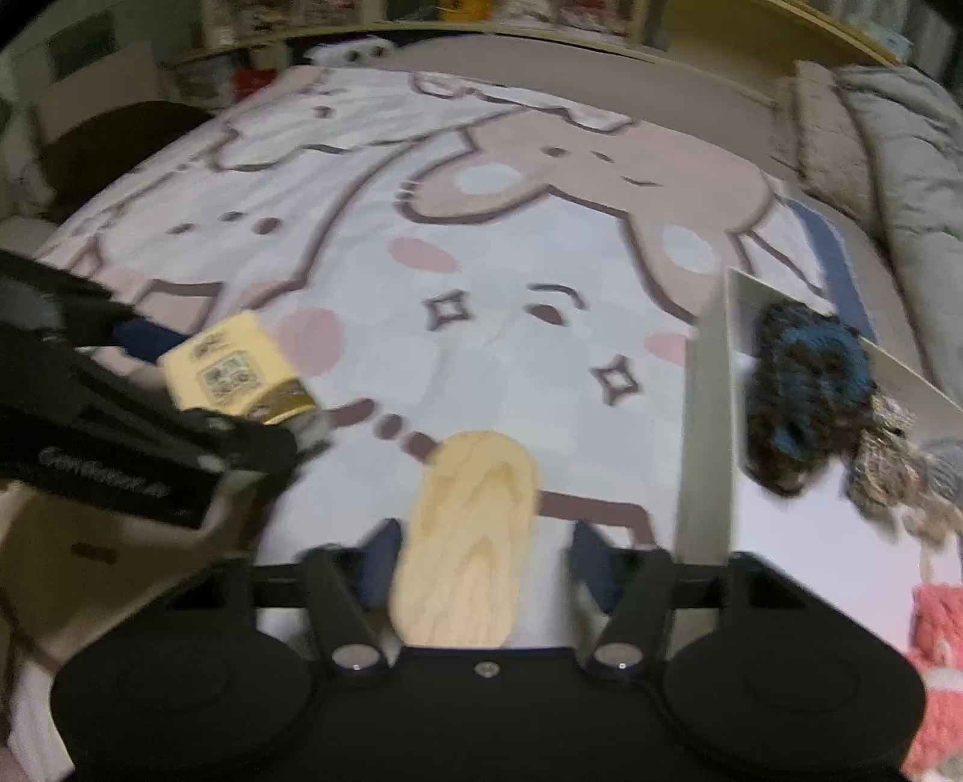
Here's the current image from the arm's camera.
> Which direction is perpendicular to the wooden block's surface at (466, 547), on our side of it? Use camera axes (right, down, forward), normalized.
[0.06, -0.69, -0.72]
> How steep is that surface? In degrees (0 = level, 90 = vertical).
9°
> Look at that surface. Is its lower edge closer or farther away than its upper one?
closer
